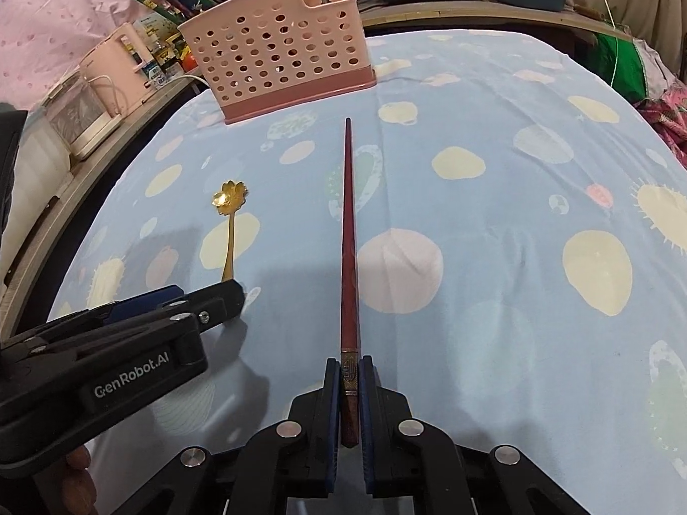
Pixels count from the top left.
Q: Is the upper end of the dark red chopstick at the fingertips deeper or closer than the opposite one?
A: deeper
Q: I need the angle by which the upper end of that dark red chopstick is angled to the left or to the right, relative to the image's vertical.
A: 1° left
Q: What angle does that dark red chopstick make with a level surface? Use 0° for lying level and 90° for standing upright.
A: 2°
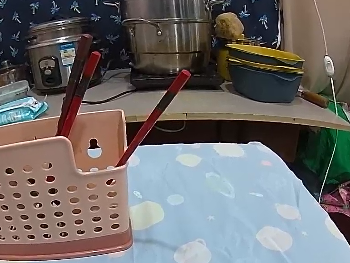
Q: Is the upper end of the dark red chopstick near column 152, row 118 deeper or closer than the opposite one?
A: closer
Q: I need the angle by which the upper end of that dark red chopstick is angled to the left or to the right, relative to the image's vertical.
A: 36° right
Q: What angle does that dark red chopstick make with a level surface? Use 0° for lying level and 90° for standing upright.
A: 54°
